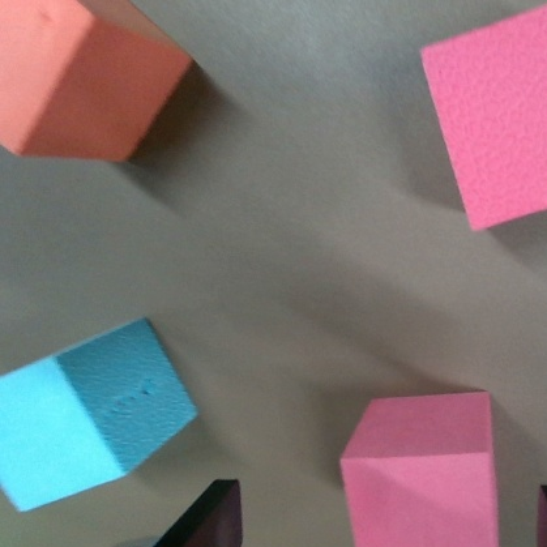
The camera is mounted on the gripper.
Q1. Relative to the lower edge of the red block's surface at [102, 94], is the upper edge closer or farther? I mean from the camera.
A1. Closer.

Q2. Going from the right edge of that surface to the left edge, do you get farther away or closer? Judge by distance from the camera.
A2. Closer.

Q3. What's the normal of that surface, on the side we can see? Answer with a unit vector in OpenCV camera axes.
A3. (0.71, 0.67, -0.21)

